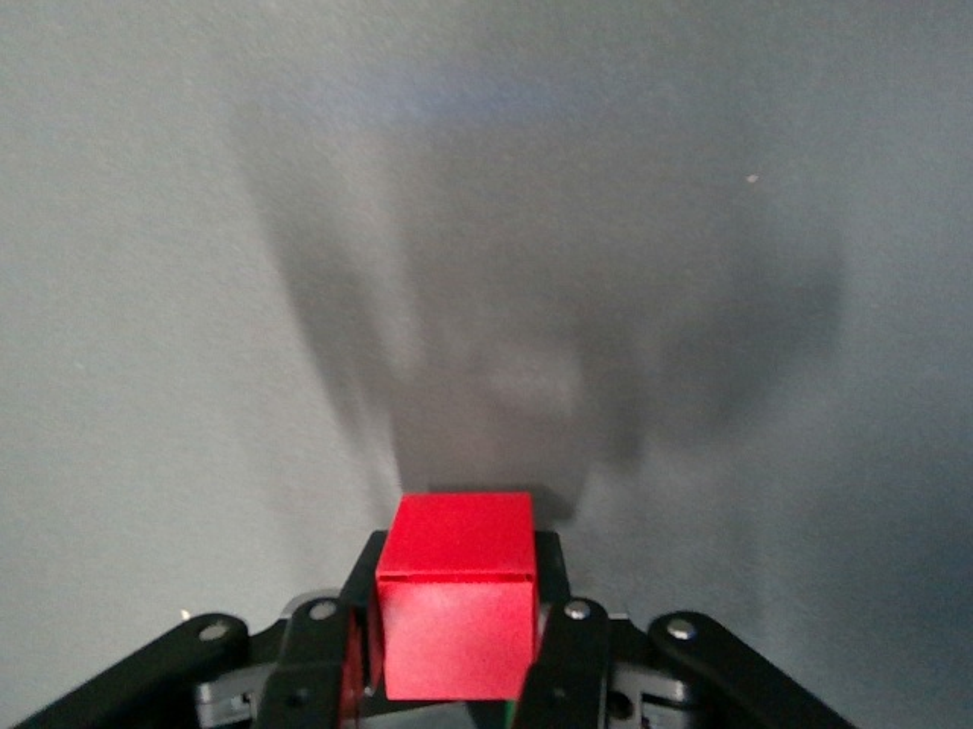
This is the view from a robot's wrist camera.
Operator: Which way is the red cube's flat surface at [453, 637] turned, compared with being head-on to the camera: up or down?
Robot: Down.
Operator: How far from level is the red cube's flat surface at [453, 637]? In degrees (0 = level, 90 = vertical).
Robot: 8 degrees.
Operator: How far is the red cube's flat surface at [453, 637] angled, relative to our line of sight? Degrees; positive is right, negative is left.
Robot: -5
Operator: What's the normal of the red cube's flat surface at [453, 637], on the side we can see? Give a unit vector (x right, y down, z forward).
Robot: (-0.02, 0.19, -0.98)
